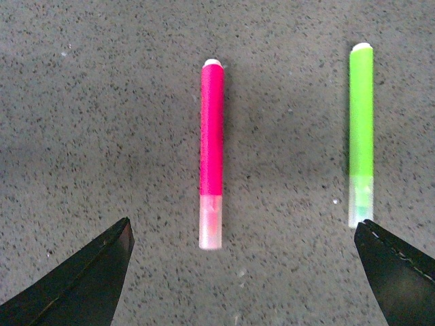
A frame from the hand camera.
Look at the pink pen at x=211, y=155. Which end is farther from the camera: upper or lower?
Upper.
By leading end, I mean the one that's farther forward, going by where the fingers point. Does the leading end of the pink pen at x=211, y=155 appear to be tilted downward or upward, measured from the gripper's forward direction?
Up.
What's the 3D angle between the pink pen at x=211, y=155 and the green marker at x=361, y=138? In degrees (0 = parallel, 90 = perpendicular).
2 degrees.
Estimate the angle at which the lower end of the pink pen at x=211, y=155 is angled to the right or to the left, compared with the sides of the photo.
1 degree left.
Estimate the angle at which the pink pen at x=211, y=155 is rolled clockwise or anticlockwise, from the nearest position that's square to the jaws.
0 degrees.
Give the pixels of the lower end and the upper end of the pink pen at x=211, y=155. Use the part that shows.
x=209, y=249 and x=213, y=59
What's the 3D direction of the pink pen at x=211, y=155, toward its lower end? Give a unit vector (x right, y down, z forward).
x=-0.02, y=0.99, z=-0.13
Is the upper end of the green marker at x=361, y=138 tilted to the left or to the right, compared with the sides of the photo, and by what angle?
0 degrees.
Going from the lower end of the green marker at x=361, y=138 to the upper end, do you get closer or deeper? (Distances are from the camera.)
Deeper.
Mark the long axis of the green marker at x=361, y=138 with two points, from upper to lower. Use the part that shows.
x=361, y=43 and x=361, y=228
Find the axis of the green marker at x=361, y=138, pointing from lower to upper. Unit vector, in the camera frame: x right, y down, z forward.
x=0.06, y=-0.99, z=0.12
